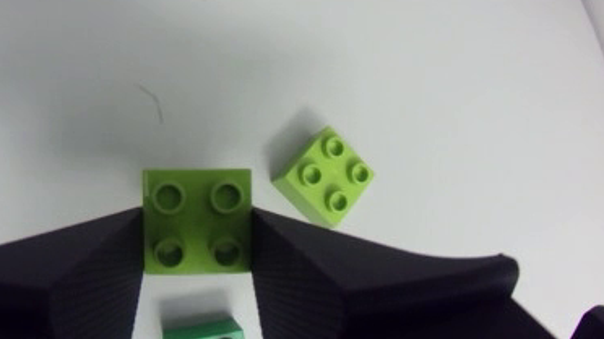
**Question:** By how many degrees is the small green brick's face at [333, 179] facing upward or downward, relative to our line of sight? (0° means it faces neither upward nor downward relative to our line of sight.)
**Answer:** Upward by 7°.

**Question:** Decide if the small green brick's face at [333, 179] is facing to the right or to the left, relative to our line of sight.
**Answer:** To the right.

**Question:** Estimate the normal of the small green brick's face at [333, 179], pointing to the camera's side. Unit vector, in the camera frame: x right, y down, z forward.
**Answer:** x=0.34, y=-0.14, z=-0.93

